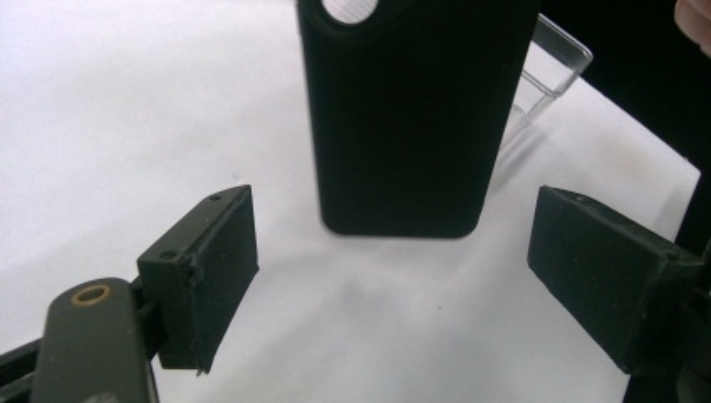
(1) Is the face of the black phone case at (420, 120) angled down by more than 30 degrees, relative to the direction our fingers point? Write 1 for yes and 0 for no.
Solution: 0
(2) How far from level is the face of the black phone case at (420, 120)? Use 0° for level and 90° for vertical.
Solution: 71 degrees
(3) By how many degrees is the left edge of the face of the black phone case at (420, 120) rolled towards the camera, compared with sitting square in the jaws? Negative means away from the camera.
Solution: -1
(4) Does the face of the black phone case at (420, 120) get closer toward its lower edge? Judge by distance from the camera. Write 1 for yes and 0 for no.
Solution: 0
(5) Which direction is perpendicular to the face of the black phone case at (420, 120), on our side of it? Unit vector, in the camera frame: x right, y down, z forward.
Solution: (-0.02, 0.60, -0.80)
